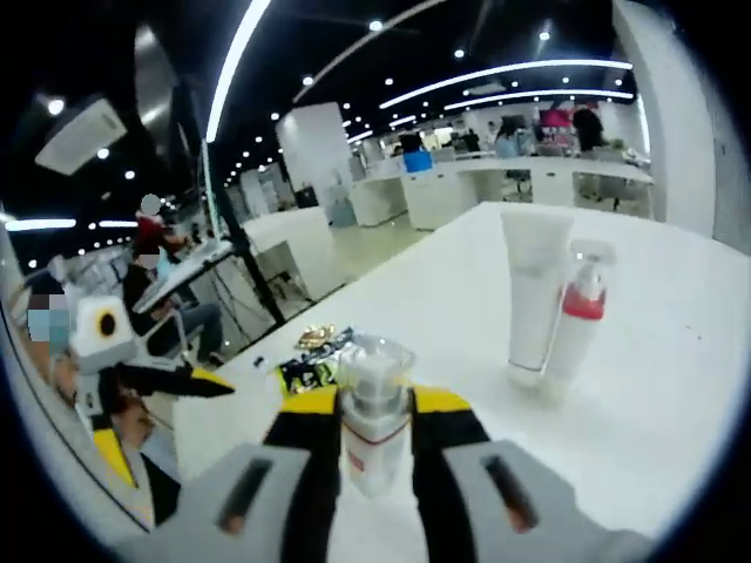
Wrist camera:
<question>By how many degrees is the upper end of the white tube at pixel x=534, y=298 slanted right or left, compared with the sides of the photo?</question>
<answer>5° right.</answer>
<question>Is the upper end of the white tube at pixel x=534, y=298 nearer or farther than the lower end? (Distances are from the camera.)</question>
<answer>Nearer.</answer>
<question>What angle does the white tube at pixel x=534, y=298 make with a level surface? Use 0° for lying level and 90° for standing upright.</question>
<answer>85°.</answer>
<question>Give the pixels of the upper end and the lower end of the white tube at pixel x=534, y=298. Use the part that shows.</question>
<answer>x=535, y=211 and x=521, y=384</answer>
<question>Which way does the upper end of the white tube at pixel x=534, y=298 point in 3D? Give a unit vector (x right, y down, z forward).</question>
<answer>(-0.23, -0.90, -0.38)</answer>
